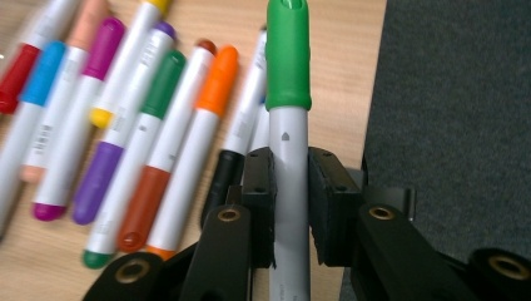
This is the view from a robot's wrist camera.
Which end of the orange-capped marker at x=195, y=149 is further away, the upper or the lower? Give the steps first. Ends: upper x=232, y=46; lower x=157, y=257
Axis, lower to upper (right, down, forward): x=0.27, y=-0.93, z=0.23
Result: The upper end.
